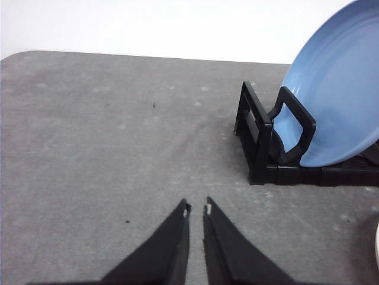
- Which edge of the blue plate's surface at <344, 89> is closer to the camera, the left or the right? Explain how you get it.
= Normal (right, down, forward): [-0.92, -0.31, -0.23]
Result: right
